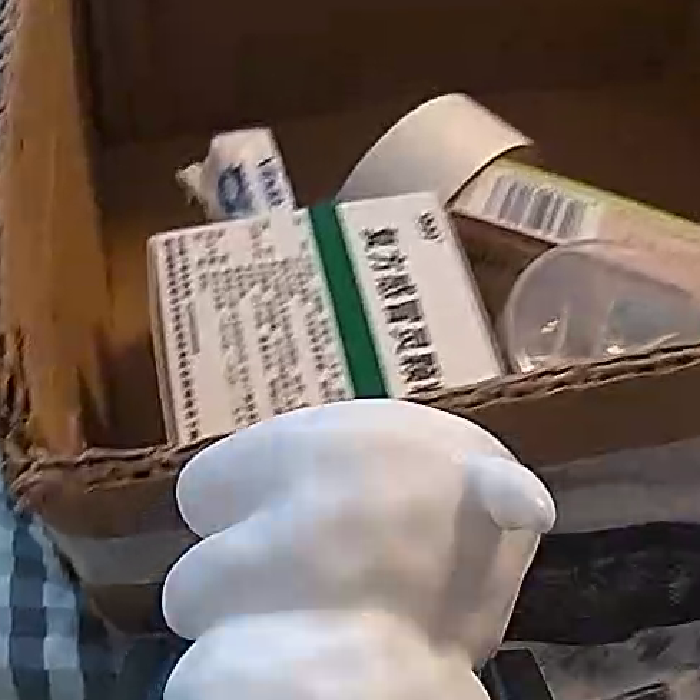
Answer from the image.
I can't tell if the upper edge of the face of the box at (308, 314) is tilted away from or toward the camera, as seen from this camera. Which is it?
Away from the camera
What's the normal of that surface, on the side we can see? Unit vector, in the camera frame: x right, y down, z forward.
[-0.09, -0.60, -0.80]
